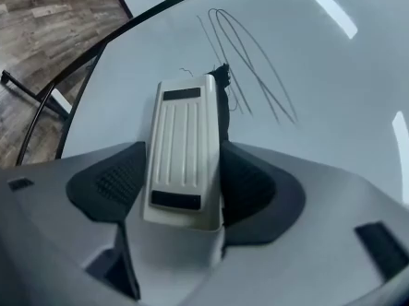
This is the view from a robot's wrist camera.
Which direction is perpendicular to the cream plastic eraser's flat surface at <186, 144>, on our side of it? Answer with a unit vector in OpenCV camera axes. x=-0.08, y=-0.04, z=-1.00
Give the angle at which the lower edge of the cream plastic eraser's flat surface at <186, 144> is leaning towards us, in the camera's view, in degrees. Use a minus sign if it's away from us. 6
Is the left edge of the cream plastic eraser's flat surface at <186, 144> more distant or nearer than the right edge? More distant
